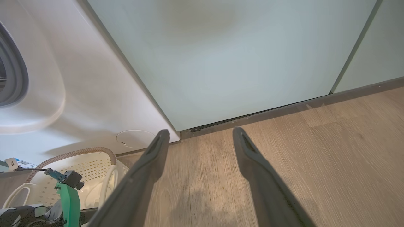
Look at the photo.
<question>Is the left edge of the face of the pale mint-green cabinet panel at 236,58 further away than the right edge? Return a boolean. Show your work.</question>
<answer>Normal (right, down, forward): (0.13, 0.78, -0.61)
Result: false</answer>
